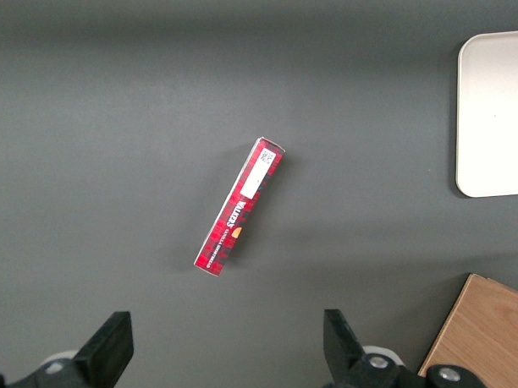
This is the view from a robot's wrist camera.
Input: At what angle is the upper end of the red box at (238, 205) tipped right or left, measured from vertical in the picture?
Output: Right by 28 degrees
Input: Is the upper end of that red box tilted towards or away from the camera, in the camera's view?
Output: Towards the camera
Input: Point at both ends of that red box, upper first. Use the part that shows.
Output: (272, 141) and (204, 270)
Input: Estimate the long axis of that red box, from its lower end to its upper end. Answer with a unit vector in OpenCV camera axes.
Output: (0.47, -0.88, -0.12)
